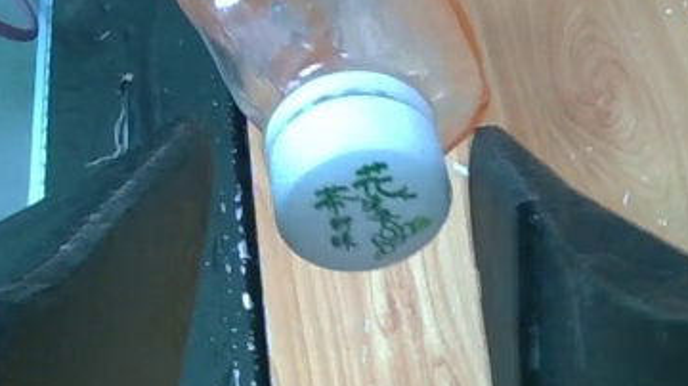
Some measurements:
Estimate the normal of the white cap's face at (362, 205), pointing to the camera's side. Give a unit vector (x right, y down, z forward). (0.09, 0.62, -0.78)
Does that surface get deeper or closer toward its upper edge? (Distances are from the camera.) Closer
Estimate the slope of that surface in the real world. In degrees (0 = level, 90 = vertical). 64 degrees
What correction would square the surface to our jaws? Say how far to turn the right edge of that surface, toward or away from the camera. Turn it 7 degrees toward the camera
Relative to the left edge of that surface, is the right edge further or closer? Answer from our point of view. Further
